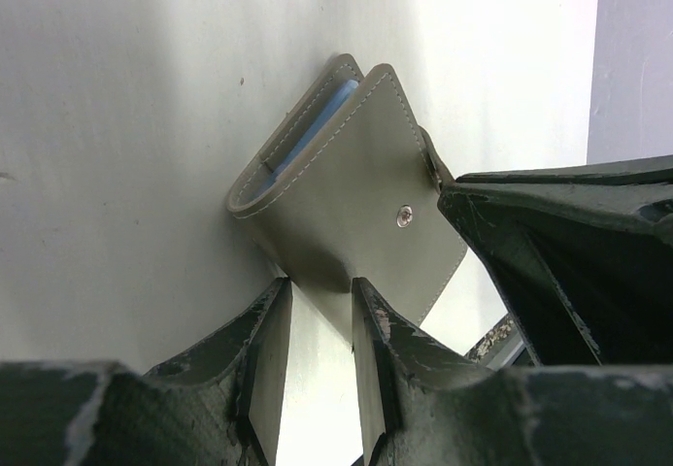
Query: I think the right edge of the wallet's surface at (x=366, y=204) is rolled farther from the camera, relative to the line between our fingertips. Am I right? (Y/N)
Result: Y
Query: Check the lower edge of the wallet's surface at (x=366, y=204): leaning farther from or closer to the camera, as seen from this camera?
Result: Farther.
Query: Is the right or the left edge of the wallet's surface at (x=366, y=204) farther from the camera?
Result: Right.
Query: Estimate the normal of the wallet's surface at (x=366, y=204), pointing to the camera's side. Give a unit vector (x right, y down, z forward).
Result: x=0.63, y=0.24, z=-0.73
